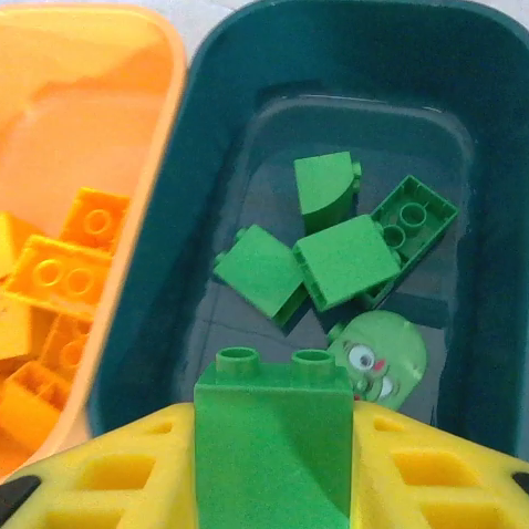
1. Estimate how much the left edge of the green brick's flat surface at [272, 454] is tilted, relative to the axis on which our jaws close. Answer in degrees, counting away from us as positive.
0
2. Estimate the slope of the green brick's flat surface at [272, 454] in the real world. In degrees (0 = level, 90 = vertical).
20 degrees
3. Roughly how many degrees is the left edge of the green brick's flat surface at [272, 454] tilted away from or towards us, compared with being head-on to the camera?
0 degrees
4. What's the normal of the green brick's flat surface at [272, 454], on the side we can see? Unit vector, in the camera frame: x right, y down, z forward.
[-0.02, 0.01, -1.00]
